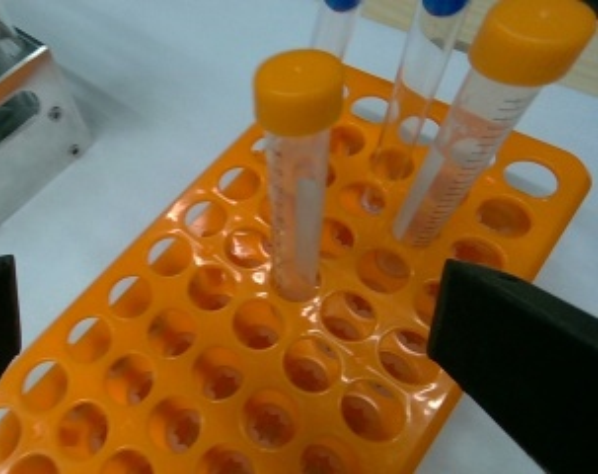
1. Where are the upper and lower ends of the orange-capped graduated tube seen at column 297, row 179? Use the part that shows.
column 298, row 50 and column 296, row 299
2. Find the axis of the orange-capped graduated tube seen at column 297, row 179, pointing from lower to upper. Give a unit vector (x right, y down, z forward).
[0.01, -0.59, -0.80]
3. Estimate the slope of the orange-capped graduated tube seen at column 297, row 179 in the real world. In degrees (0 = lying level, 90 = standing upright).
82°
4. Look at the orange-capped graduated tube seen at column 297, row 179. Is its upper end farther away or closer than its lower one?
closer
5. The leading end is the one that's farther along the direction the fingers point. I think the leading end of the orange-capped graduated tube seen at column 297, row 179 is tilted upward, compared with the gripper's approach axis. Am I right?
no
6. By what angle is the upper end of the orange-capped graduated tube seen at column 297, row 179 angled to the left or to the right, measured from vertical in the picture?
0°
